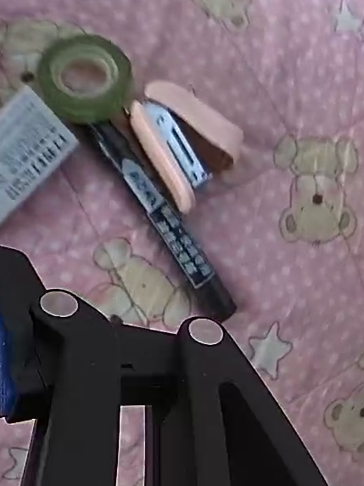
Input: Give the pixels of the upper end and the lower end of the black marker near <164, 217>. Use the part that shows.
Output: <93, 118> and <226, 319>
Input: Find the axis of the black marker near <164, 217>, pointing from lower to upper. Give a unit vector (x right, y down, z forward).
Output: x=-0.58, y=-0.80, z=-0.14
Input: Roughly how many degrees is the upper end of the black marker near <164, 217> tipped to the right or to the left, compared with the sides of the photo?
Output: Left by 33 degrees
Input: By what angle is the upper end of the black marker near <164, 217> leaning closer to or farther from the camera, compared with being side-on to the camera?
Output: Closer by 5 degrees
